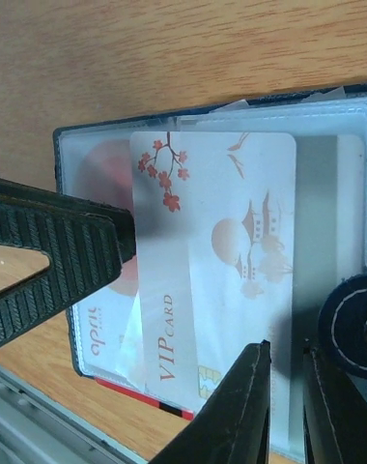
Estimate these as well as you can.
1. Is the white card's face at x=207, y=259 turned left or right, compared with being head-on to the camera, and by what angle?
40 degrees left
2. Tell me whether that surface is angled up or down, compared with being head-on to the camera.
Down
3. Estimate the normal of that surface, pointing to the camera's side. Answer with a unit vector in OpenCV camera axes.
[-0.68, 0.18, -0.71]
